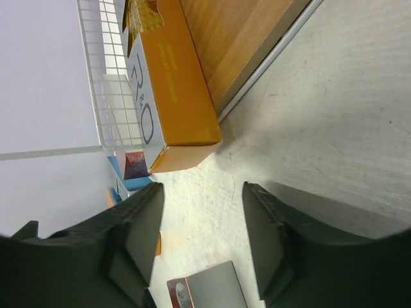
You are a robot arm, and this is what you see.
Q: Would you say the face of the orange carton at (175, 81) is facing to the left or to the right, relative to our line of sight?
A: Right
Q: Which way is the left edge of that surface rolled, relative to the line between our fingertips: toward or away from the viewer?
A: Toward
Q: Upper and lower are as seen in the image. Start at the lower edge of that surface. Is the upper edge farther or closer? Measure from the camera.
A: Farther
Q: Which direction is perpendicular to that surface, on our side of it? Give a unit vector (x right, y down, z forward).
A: (0.41, -0.40, -0.82)
